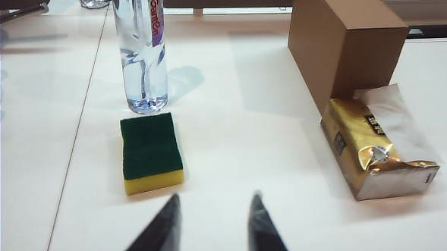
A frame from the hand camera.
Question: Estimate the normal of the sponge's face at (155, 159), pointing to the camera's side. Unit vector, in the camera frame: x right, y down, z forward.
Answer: (0.04, -0.71, -0.70)

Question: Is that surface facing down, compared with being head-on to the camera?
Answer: No

